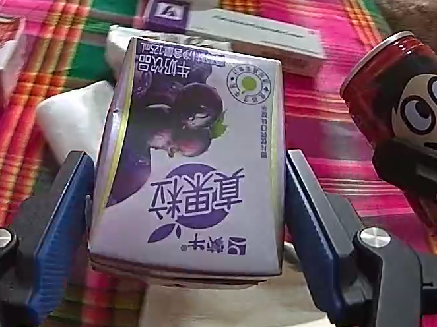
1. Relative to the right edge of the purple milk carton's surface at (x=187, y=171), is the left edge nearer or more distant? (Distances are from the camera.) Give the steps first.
Normal (right, down, forward): [0.20, -0.36, -0.91]
Result: Nearer
